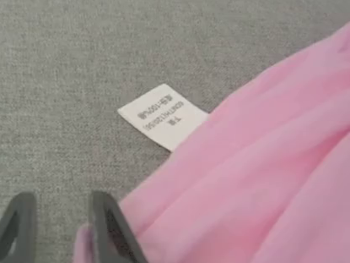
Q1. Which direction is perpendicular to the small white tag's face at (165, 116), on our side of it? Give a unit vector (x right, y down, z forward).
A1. (0.23, -0.70, -0.67)

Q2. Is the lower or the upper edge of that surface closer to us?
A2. the lower edge

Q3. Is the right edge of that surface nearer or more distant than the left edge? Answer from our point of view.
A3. more distant

